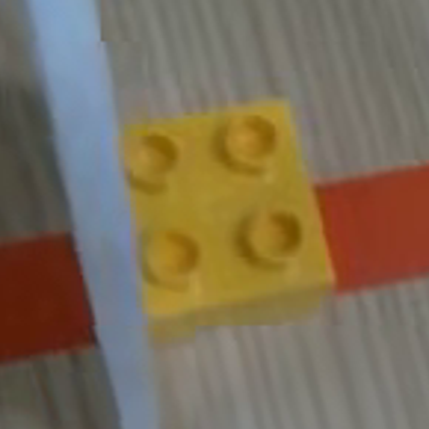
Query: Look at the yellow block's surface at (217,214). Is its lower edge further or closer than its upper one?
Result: closer
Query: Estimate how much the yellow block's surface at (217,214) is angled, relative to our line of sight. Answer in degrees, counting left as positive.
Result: -4
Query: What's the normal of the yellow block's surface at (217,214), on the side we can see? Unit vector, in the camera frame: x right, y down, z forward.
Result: (0.06, -0.29, -0.95)
